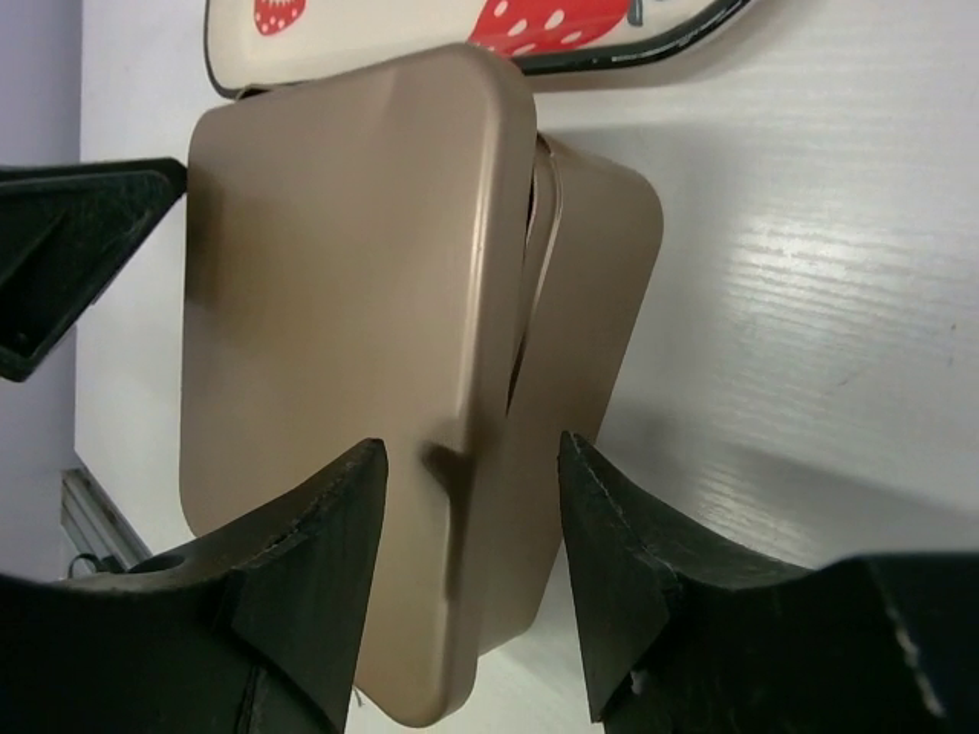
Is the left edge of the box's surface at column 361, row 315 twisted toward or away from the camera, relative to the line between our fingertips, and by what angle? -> Away from the camera by 43 degrees.
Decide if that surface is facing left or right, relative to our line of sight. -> Left.
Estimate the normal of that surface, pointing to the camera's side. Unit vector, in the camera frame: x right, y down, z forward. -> [-0.69, 0.04, -0.72]
